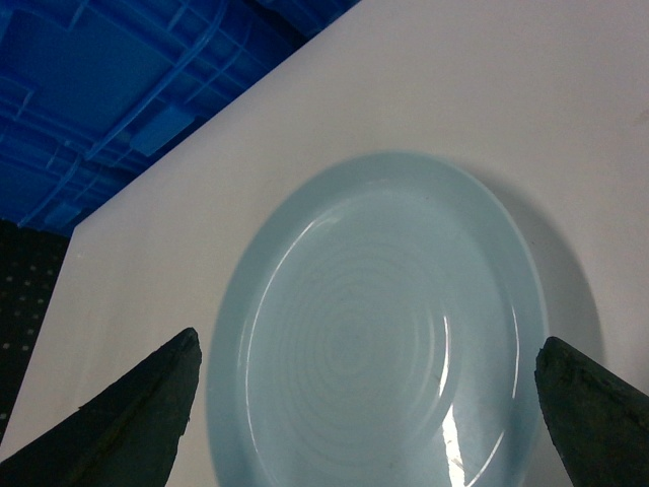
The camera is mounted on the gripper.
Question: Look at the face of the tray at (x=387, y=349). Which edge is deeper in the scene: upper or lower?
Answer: Upper.

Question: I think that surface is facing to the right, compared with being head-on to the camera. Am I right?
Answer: Nope.

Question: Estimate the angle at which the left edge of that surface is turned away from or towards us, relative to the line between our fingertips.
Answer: 42 degrees away.

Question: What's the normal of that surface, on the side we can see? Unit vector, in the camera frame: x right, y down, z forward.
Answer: x=-0.68, y=-0.32, z=-0.66

